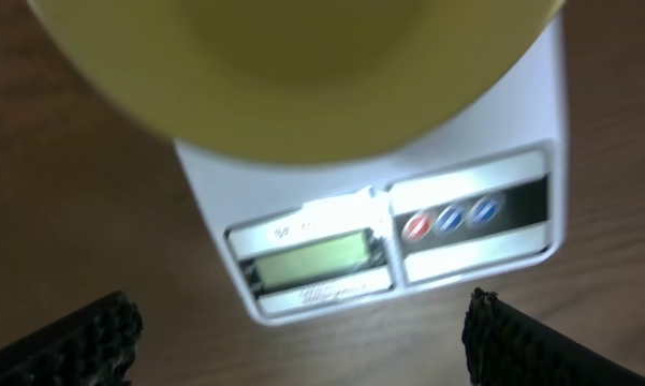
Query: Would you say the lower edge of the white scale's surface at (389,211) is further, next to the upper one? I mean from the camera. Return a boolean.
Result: True
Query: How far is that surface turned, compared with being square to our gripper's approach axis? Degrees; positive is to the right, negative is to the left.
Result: 1
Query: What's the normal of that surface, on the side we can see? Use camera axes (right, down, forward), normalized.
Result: (0.06, 0.39, -0.92)
